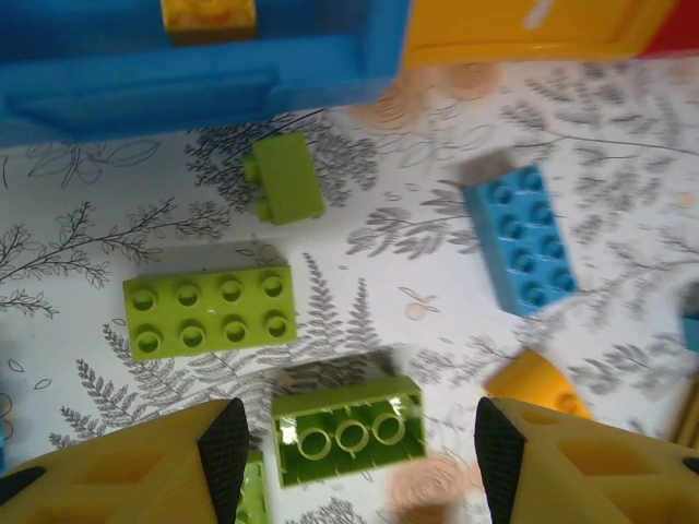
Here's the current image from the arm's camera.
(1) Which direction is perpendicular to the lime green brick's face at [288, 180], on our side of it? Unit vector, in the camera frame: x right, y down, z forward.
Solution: [0.18, 0.07, -0.98]
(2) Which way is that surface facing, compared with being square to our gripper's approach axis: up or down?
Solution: Up
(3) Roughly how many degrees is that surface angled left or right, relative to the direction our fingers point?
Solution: 12° right
